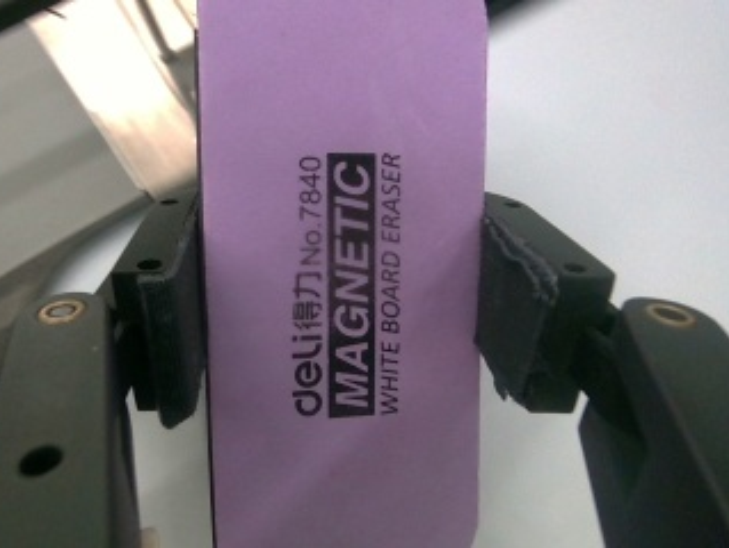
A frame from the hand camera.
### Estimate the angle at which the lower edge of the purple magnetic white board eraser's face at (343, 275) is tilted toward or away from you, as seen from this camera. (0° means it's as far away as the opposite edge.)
7° away

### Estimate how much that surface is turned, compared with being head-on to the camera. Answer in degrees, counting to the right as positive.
11

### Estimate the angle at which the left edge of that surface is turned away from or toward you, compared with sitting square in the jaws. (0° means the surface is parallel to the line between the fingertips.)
6° toward

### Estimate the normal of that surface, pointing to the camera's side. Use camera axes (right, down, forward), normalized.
[0.23, 0.11, -0.97]

